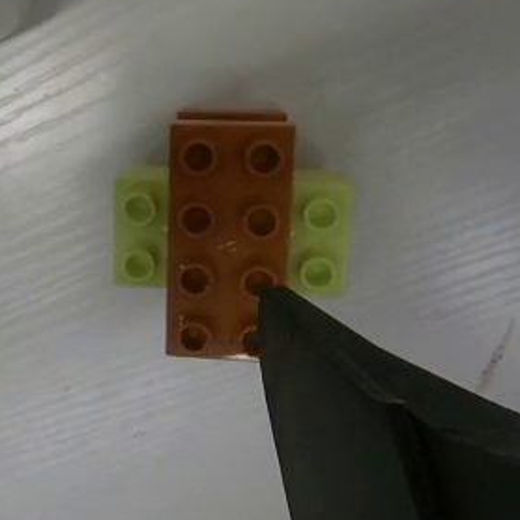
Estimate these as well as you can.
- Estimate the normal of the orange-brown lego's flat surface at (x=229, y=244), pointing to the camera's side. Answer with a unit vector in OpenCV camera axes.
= [0.03, 0.31, -0.95]
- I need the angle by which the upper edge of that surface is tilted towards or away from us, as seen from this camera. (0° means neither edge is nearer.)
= 17° towards us
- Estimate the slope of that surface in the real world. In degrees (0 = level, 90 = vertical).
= 1°
